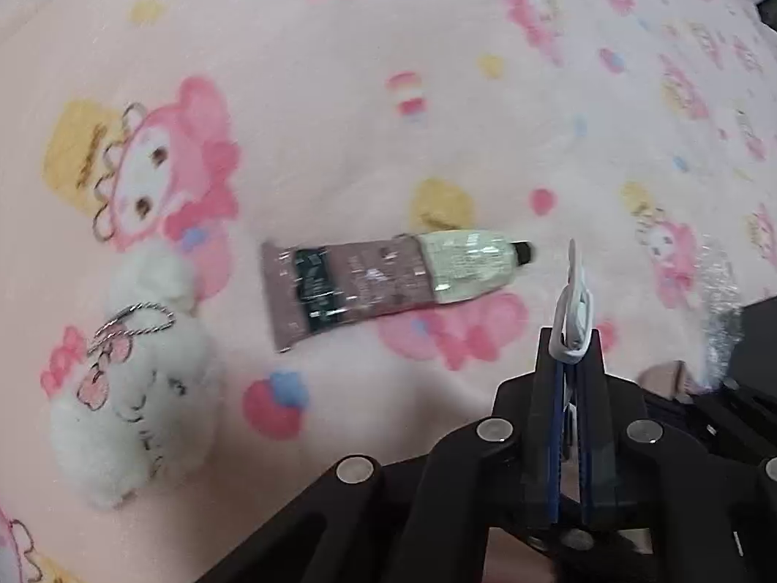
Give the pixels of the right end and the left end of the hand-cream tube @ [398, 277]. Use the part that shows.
[532, 250] and [266, 302]
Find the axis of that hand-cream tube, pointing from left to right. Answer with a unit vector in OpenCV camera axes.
(0.91, -0.20, 0.36)
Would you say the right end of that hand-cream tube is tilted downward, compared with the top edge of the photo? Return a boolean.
false
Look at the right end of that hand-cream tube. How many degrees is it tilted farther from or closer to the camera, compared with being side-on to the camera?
25° farther
